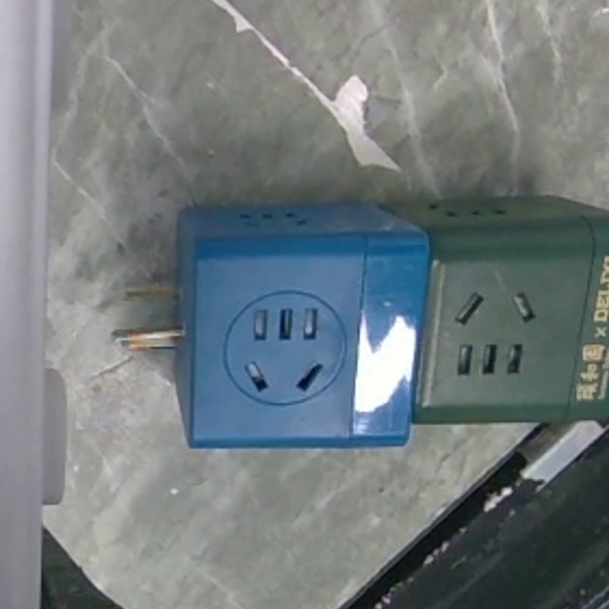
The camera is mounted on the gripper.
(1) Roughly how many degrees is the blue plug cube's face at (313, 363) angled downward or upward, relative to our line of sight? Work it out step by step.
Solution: Normal (right, down, forward): [0.20, 0.23, -0.95]
Result: Downward by 17 deg
